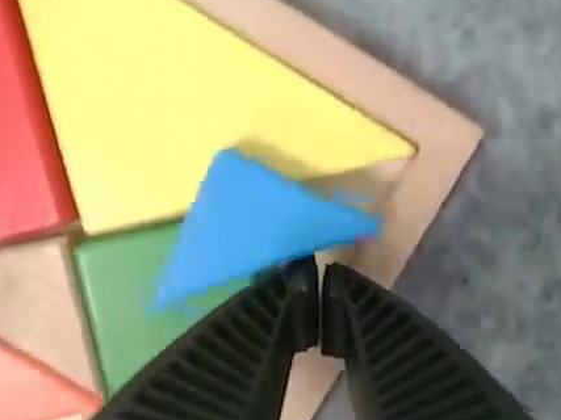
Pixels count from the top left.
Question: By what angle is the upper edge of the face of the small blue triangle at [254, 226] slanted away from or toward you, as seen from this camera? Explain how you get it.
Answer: Normal (right, down, forward): [-0.05, 0.10, -0.99]
Result: Toward me by 7 deg.

